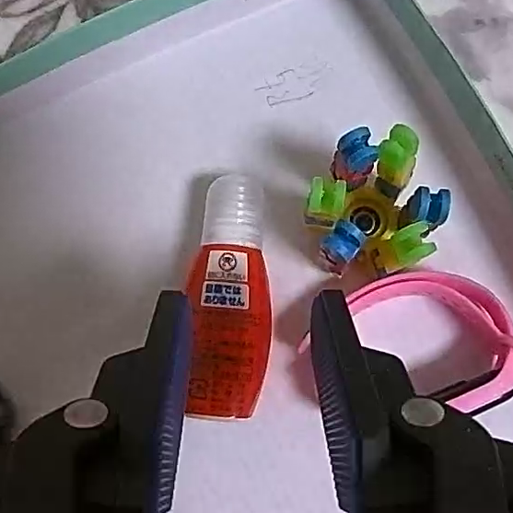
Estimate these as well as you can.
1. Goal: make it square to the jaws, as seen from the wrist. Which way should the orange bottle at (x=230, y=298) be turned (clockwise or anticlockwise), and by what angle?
Turn it anticlockwise by 1 degree.
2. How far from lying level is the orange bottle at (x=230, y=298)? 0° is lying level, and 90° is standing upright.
3 degrees.
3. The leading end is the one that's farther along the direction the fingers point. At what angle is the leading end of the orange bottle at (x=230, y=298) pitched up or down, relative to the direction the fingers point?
Up by 51 degrees.
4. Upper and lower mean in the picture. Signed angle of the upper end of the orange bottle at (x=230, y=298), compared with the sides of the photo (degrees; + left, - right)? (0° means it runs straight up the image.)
-1
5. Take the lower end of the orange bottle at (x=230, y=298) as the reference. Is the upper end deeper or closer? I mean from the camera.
Deeper.
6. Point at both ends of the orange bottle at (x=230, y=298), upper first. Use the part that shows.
(x=232, y=174) and (x=228, y=420)
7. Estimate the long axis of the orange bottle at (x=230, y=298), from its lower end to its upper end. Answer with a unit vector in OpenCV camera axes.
[0.00, -0.97, 0.26]
